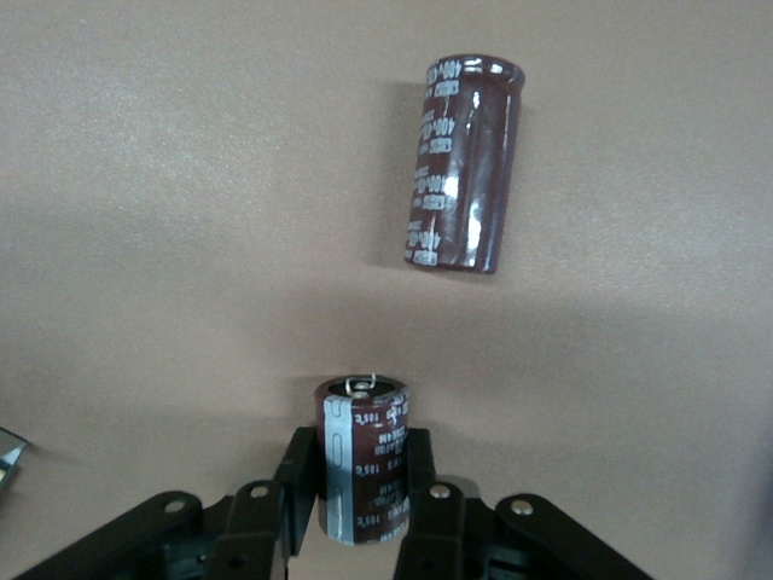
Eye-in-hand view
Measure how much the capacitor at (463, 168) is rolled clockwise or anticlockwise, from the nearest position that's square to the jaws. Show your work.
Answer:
Ends: lower (453, 269); upper (475, 54)
Axis, upper to lower (right, down, forward): (-0.09, 0.99, 0.09)
Fingers: (0.01, -0.08, 1.00)
Result: clockwise by 7 deg
